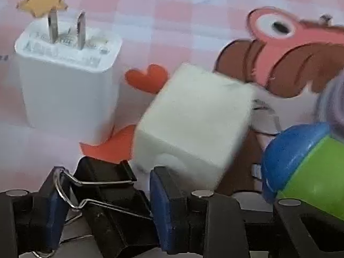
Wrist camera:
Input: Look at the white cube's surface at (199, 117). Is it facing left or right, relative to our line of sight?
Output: Right
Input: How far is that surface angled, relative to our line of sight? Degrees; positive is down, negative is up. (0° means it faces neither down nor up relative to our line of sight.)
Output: -39
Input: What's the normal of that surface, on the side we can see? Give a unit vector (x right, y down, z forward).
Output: x=0.16, y=-0.59, z=-0.79
